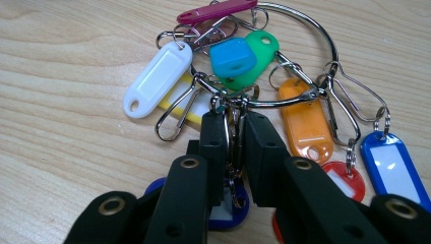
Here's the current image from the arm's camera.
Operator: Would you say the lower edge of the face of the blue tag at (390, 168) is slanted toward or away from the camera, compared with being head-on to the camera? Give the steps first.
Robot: Normal (right, down, forward): [-0.01, -0.34, -0.94]
Result: toward the camera
